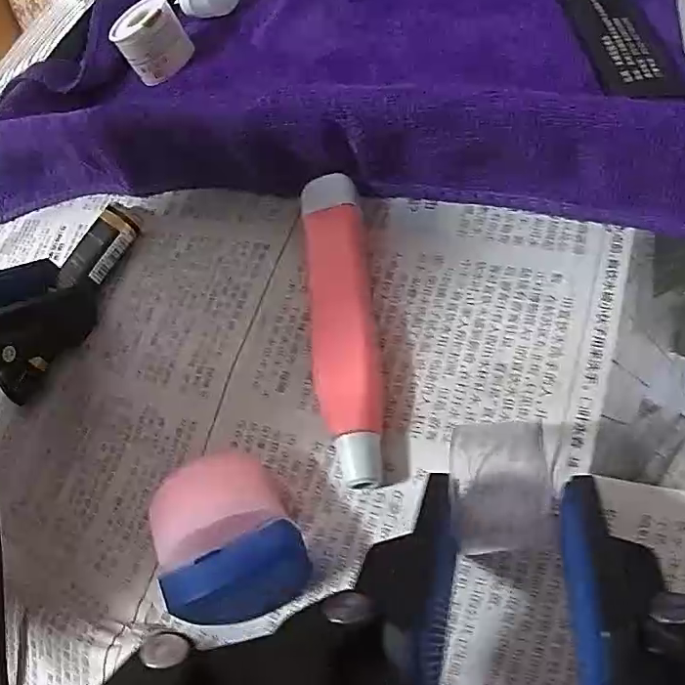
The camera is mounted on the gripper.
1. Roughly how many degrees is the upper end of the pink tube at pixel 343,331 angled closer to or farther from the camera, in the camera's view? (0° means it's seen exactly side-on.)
29° farther
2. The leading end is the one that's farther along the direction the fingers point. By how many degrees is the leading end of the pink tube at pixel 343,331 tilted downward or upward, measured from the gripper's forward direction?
51° up
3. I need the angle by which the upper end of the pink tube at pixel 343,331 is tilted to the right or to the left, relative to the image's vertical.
6° left
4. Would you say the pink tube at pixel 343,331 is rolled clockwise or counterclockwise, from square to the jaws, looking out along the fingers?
CCW
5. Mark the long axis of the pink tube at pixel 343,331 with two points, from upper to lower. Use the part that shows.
330,174 and 363,488
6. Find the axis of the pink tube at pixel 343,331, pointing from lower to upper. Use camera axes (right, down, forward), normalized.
x=-0.10, y=-0.89, z=0.44
